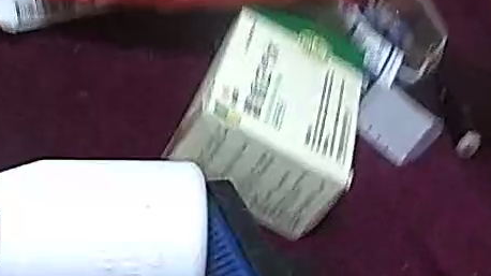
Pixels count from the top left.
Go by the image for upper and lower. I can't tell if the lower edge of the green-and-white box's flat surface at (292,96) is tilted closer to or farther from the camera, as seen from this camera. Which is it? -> closer
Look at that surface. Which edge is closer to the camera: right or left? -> left
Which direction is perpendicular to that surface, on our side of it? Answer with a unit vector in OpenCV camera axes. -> x=0.44, y=-0.61, z=-0.66
